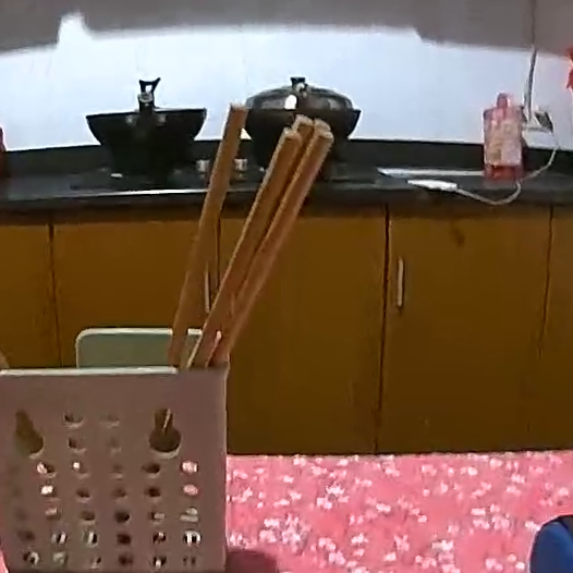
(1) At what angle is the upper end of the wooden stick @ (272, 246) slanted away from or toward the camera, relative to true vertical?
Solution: 15 degrees toward
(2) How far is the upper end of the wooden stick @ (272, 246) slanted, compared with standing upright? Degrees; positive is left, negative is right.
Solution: -23
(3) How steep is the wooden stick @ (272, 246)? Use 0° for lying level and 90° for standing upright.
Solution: 64 degrees
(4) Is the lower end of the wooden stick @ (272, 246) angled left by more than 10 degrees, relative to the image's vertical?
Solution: yes
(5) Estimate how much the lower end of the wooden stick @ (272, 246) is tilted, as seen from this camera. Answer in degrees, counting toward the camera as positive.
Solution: -24
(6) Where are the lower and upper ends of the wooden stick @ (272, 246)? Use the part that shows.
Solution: (216, 368) and (328, 125)
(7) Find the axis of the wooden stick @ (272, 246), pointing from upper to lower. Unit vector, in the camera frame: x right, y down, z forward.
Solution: [-0.40, 0.81, 0.43]
